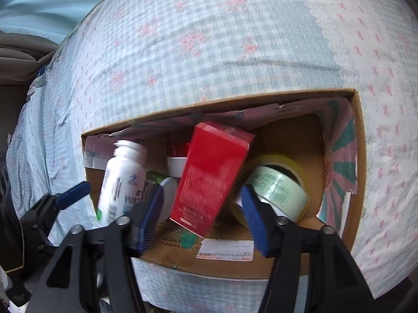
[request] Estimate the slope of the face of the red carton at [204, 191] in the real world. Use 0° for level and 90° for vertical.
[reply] 8°
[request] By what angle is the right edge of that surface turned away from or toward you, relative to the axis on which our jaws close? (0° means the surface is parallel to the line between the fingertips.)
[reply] 16° toward me
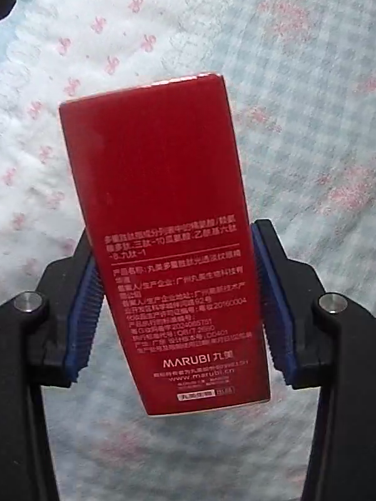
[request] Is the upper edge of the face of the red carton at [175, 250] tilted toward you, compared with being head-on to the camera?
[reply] yes
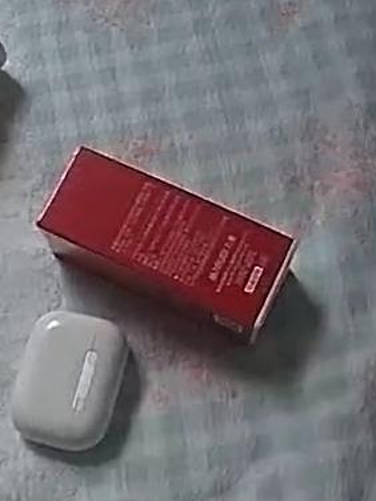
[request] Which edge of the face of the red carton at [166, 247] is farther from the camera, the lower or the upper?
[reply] the upper edge
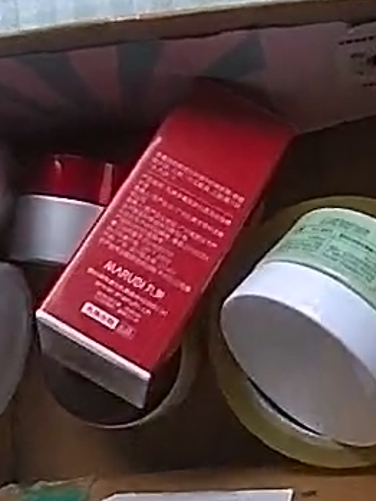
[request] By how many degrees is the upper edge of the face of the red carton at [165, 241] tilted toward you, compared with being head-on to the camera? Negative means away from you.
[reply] -23
